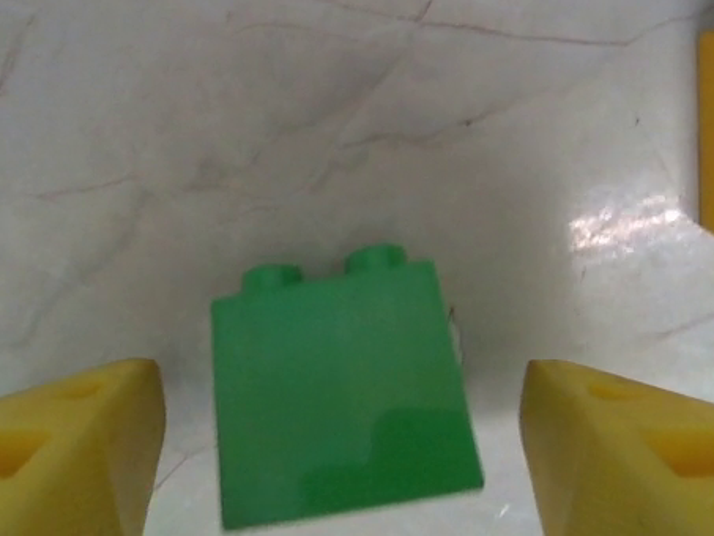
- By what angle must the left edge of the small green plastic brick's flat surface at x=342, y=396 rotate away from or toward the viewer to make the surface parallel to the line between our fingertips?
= turn it toward the viewer by 4°
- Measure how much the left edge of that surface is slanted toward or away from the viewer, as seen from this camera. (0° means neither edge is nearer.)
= away by 4°
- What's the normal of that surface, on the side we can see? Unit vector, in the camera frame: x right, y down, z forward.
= x=-0.04, y=-0.26, z=-0.96
